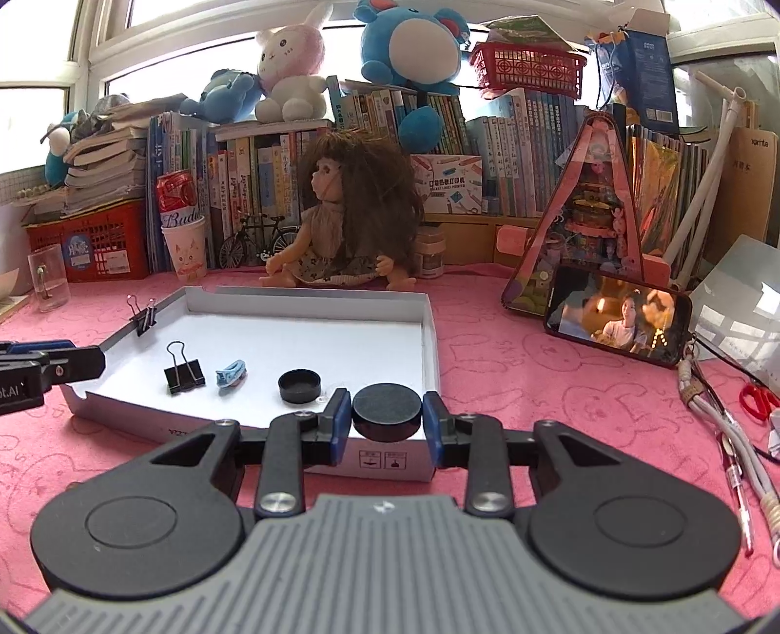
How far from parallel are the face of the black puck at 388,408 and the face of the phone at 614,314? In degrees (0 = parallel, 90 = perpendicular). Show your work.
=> Normal (right, down, forward): x=-0.03, y=-0.88, z=-0.46
Other normal: x=-0.55, y=-0.02, z=-0.84
Result: 65 degrees
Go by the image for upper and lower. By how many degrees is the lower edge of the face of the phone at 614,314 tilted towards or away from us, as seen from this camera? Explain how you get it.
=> Normal (right, down, forward): x=-0.55, y=-0.02, z=-0.84
Result: towards us by 1 degree
